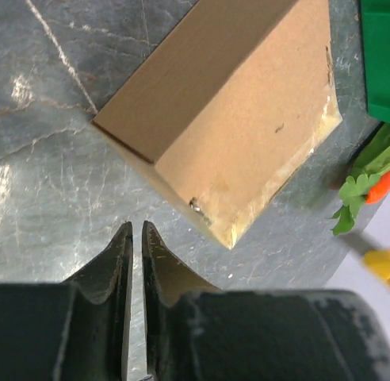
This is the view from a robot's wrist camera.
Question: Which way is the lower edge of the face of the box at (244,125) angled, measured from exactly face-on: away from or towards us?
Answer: Away from us.

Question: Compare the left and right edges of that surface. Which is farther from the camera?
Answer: The right edge.

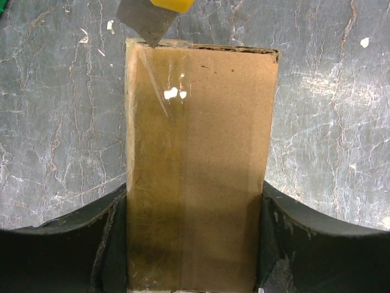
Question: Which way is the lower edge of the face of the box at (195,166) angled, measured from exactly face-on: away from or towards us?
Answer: Away from us.

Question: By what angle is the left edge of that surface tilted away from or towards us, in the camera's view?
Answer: 1° towards us.

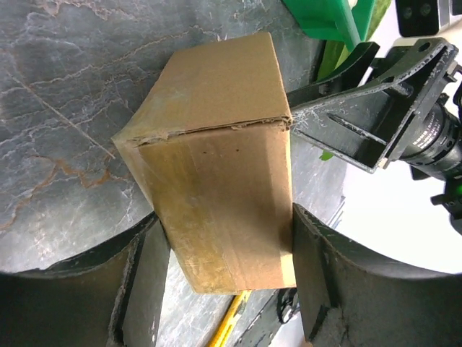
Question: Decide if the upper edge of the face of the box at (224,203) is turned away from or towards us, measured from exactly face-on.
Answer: Towards us.

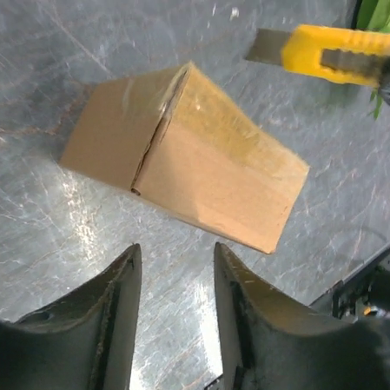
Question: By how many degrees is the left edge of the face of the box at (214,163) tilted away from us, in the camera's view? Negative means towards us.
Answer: -41

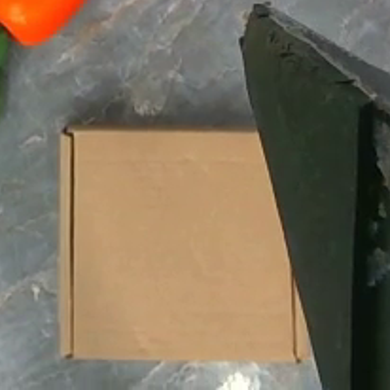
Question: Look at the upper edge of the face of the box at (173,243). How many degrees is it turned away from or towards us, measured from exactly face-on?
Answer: 12° towards us.

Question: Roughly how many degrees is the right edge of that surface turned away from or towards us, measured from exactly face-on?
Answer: 7° away from us.

